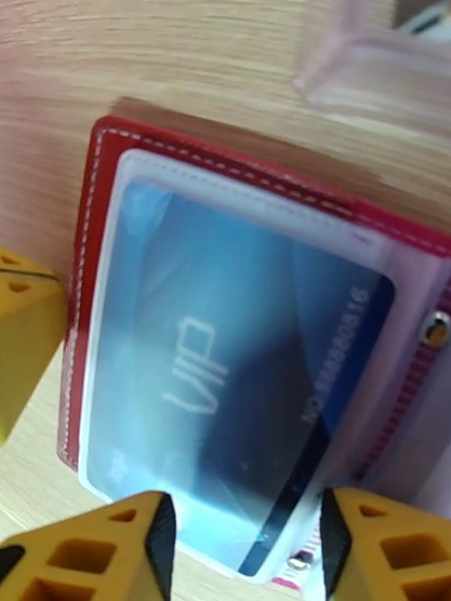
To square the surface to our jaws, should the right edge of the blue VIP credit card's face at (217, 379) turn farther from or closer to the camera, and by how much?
turn it 24° farther from the camera

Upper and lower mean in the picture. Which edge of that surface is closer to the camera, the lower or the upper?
the upper edge

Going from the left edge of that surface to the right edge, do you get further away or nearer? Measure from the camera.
nearer

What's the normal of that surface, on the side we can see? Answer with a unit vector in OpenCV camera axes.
(-0.43, 0.24, -0.87)

